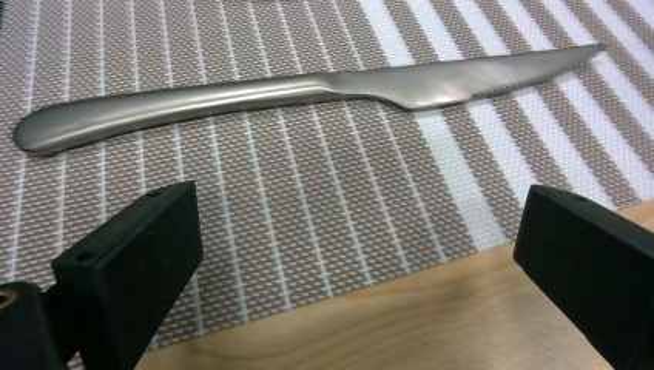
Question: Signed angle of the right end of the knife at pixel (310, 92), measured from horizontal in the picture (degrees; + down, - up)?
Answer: -6

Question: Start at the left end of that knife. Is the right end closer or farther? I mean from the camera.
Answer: farther

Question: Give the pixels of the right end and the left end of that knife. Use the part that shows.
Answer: (601, 64) and (7, 122)

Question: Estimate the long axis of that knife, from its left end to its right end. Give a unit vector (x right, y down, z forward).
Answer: (0.98, -0.13, 0.13)

